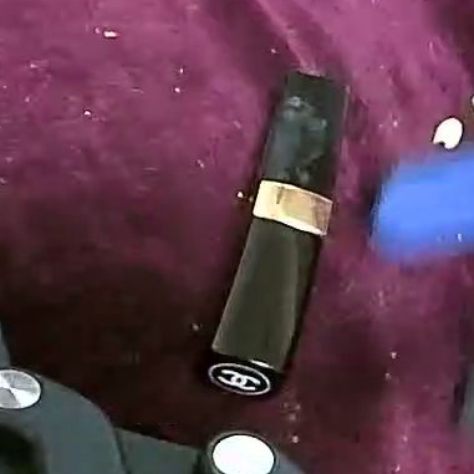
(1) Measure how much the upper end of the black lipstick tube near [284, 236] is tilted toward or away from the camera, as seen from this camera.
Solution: 35 degrees away from the camera
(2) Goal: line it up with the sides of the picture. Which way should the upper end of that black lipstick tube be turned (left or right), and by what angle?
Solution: turn it 13 degrees left
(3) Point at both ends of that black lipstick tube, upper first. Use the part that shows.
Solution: [314, 73] and [239, 396]
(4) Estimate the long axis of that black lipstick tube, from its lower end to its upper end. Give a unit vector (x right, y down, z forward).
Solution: [0.22, -0.81, 0.54]
